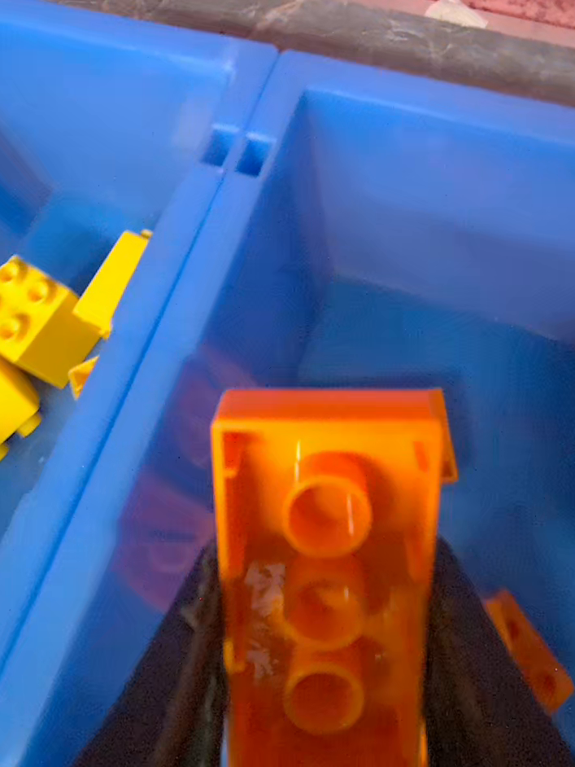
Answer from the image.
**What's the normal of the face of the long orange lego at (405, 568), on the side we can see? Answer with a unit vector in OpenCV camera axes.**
x=-0.05, y=0.32, z=-0.95

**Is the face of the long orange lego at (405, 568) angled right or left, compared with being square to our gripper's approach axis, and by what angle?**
left by 1 degree

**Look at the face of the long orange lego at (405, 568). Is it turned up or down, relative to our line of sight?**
down

